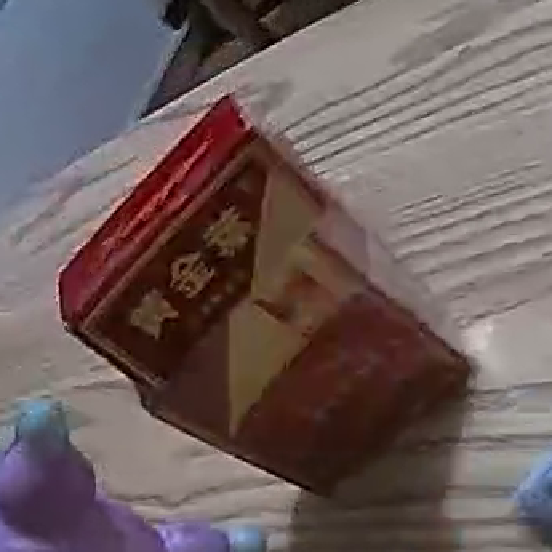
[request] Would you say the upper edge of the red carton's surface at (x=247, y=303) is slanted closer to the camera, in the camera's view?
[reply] Yes.
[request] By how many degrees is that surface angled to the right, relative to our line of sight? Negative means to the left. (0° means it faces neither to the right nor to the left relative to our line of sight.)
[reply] 13
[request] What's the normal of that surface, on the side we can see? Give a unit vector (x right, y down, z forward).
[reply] [0.24, 0.35, -0.91]
